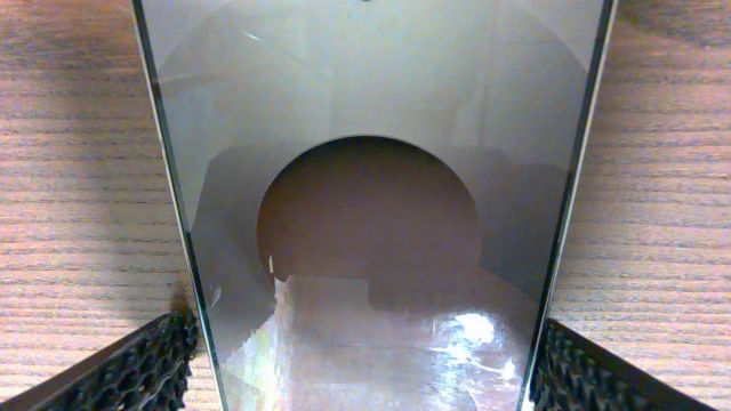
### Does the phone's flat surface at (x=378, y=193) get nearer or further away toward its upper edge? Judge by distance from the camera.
Nearer.

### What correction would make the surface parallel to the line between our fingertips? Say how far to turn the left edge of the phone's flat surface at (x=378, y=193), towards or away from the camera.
Turn it towards the camera by 1°.

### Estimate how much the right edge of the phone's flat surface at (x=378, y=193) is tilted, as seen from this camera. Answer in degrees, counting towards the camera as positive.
0

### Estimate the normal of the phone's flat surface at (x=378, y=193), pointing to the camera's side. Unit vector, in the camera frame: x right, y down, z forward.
x=-0.03, y=0.37, z=-0.93

